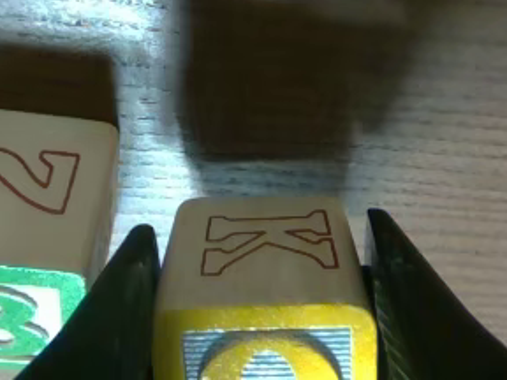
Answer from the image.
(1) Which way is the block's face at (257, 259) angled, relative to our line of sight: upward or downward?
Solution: upward
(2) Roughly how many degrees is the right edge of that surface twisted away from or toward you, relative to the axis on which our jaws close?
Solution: toward me by 1 degree
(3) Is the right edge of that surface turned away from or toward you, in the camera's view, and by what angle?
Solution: away from me by 1 degree
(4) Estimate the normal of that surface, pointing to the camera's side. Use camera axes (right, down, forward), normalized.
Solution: x=0.00, y=-0.71, z=-0.70
